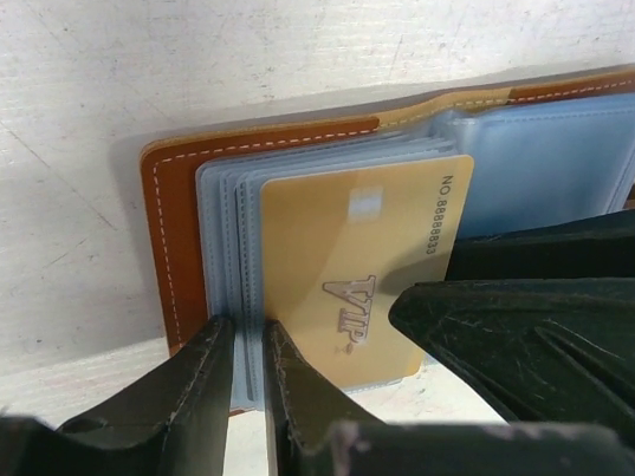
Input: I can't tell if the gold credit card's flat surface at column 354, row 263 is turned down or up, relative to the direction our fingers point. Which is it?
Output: Up
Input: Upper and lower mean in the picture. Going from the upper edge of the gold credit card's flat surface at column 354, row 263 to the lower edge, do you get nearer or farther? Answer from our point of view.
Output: Farther
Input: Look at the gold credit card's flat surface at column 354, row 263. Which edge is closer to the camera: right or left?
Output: The left edge
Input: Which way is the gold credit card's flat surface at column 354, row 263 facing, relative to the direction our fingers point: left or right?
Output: Right
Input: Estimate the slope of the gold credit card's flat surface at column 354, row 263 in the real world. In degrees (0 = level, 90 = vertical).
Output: 8°
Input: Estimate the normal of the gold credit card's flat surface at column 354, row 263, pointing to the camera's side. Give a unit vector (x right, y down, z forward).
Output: [0.28, 0.54, -0.79]
